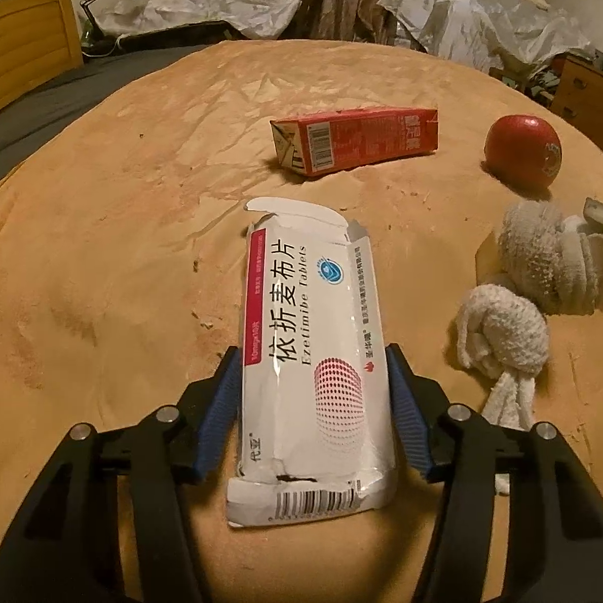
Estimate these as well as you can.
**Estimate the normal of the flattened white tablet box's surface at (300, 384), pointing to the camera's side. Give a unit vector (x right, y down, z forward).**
[0.35, -0.48, -0.81]

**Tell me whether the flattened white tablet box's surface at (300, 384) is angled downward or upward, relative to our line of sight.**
up

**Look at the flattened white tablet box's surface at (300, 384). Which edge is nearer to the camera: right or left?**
left

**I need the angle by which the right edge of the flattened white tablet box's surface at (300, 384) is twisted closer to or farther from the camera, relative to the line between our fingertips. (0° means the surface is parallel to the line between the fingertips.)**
21 degrees farther

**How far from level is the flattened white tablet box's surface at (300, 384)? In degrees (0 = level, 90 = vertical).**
19 degrees

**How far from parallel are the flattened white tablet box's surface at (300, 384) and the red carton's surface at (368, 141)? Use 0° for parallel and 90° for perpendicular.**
58 degrees

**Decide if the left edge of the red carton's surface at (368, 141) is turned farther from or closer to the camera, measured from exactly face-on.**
closer

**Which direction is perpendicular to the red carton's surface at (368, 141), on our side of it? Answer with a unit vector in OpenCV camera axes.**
[0.42, 0.49, -0.76]

